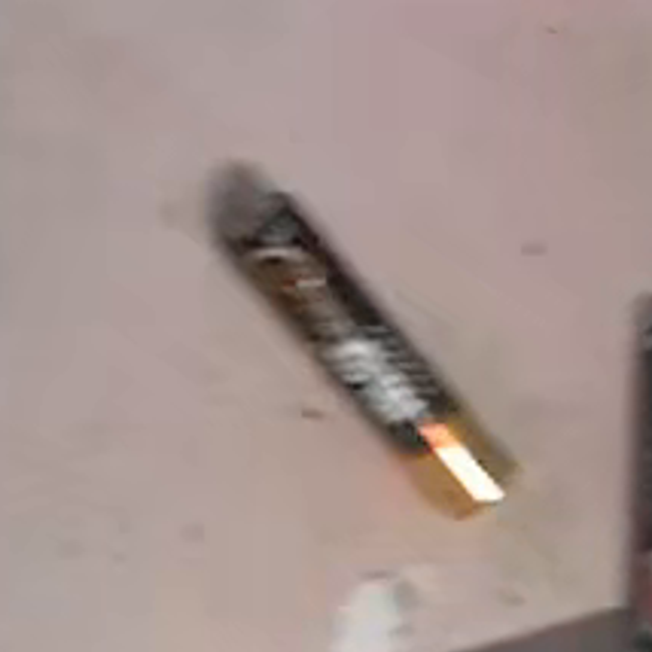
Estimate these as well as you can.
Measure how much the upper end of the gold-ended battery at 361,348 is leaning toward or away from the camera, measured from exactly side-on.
11° toward the camera
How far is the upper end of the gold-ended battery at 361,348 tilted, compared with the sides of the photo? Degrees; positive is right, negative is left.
-40
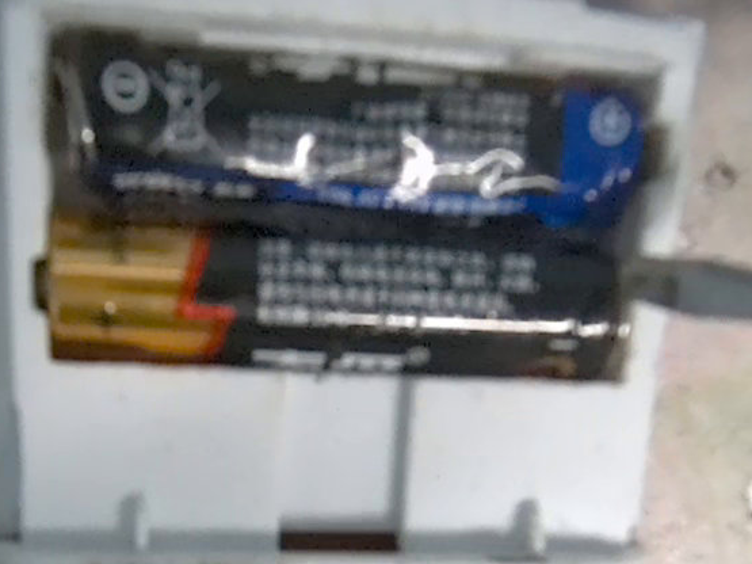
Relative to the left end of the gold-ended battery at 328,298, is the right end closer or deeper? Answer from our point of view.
deeper
